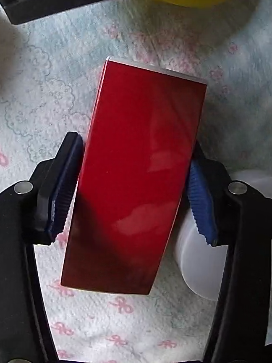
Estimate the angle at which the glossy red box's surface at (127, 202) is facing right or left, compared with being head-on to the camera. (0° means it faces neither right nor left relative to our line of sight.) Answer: 6 degrees right
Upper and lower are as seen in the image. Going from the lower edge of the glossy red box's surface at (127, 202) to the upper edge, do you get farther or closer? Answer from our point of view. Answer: closer
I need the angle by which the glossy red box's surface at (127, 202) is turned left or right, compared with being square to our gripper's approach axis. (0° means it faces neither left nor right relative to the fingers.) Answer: 5 degrees right
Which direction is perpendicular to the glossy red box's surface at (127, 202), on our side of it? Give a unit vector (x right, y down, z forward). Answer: [0.12, 0.32, -0.94]
